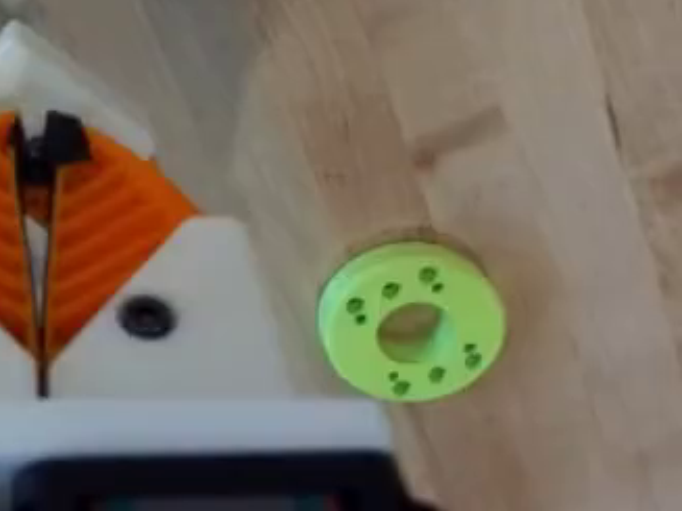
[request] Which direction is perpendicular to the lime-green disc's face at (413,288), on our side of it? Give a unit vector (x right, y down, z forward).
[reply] x=0.28, y=0.41, z=-0.87
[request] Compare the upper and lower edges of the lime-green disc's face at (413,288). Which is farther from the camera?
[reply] Lower
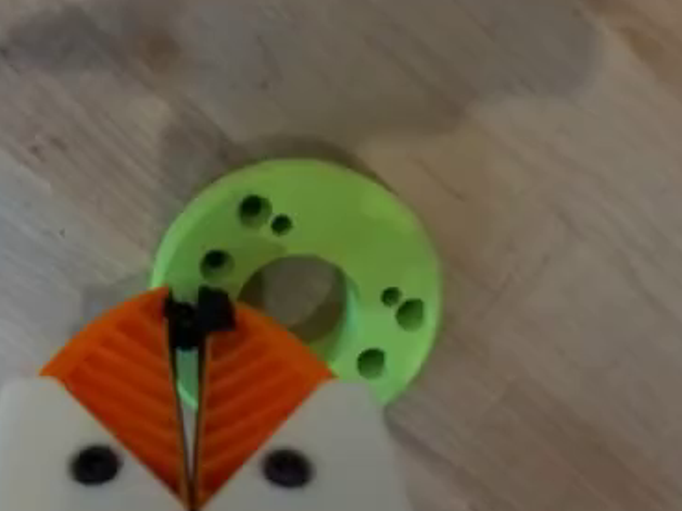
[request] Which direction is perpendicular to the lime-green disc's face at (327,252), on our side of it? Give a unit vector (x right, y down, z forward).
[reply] x=0.29, y=0.23, z=-0.93
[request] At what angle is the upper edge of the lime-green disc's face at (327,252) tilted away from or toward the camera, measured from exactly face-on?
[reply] Toward by 14°
